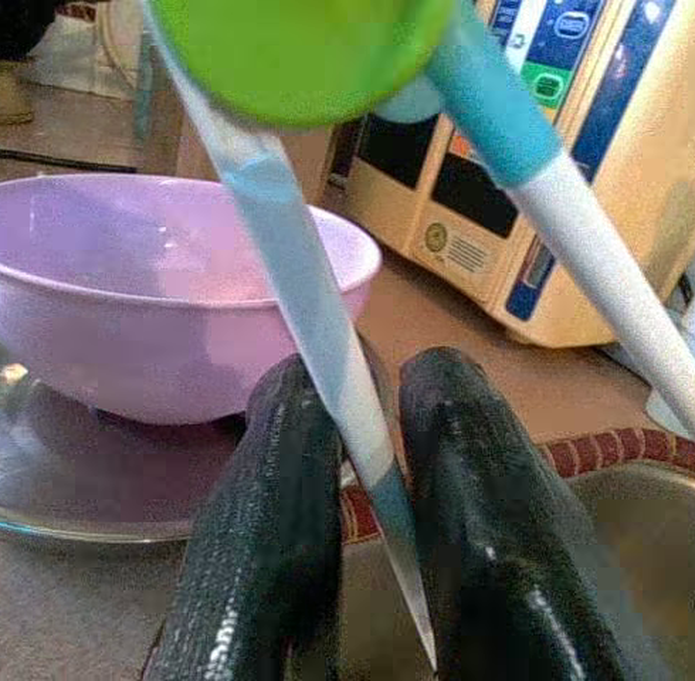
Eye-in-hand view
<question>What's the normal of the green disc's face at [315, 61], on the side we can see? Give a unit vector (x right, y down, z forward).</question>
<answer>x=0.10, y=0.48, z=-0.87</answer>
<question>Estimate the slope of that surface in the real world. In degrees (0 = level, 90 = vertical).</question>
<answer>90°</answer>
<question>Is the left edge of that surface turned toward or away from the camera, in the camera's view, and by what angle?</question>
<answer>3° toward</answer>
